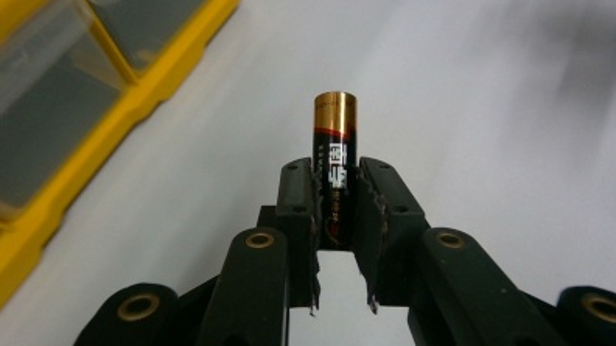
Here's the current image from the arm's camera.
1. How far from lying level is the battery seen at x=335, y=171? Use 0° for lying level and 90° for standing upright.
17 degrees
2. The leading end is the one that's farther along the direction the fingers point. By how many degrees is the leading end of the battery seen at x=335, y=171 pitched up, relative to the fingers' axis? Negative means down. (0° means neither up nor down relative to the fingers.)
67
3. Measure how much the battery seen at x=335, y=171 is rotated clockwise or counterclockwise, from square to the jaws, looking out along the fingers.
counterclockwise by 1 degree
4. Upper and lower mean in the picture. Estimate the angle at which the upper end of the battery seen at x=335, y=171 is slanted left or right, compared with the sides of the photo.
left by 1 degree
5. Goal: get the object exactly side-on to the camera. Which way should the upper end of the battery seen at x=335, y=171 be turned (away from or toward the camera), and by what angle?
turn it toward the camera by 6 degrees
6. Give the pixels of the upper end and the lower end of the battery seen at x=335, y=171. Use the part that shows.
x=334, y=92 and x=337, y=250
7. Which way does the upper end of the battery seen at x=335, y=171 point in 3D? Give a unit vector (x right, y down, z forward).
x=-0.01, y=-0.99, z=0.10
